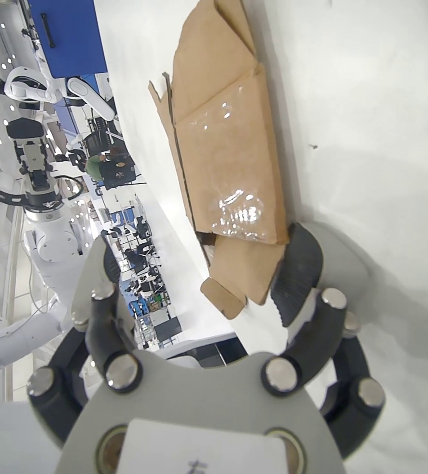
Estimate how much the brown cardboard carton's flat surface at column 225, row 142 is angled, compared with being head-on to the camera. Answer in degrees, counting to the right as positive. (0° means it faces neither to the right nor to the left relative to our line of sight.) -48
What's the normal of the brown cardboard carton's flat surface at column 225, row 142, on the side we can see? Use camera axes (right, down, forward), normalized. (-0.77, 0.30, -0.56)
